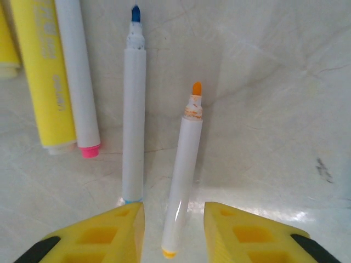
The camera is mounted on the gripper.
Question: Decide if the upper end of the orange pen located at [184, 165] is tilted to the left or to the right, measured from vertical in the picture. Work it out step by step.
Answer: Ends: upper [198, 82]; lower [168, 257]
Result: right

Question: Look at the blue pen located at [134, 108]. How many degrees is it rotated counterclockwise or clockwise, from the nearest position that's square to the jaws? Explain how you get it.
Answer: Ends: upper [137, 5]; lower [132, 202]
Axis, lower to upper (right, down, forward): [0.06, -0.98, -0.21]
Fingers: [-0.02, -0.44, 0.90]
Result: 4° CW

